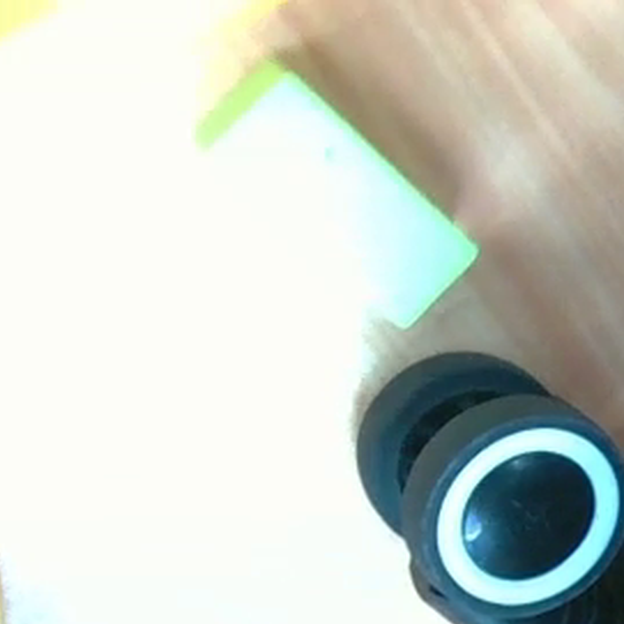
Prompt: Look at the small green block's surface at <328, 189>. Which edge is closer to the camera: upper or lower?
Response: The upper edge.

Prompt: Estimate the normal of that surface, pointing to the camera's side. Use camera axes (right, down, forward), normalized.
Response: x=0.11, y=0.35, z=-0.93

